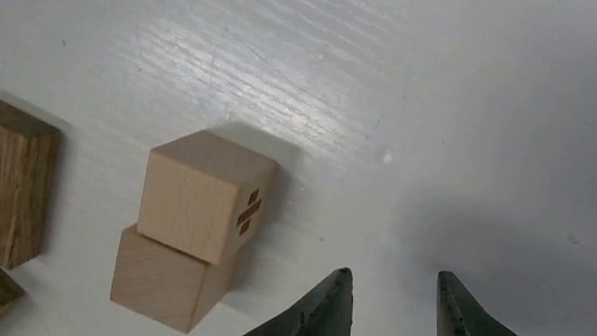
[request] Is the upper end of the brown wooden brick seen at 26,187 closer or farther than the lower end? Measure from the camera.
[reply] closer
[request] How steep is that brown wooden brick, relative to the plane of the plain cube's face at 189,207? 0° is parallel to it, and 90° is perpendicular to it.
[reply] 2°
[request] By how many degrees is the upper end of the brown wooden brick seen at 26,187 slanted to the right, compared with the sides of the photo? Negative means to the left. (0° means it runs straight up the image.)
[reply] 3
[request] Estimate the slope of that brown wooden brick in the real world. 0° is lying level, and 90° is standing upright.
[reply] 1°
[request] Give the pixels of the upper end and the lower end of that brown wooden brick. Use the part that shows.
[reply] 30,106 and 21,267
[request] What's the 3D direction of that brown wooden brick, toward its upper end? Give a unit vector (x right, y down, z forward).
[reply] (0.28, -0.88, -0.38)
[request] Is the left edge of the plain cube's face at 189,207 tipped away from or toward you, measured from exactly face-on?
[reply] away
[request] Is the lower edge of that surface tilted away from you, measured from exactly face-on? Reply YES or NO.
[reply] YES
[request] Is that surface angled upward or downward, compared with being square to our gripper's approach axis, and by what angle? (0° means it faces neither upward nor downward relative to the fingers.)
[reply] up by 30°
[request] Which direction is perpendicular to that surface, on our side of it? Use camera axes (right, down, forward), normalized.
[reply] (-0.34, 0.24, -0.91)
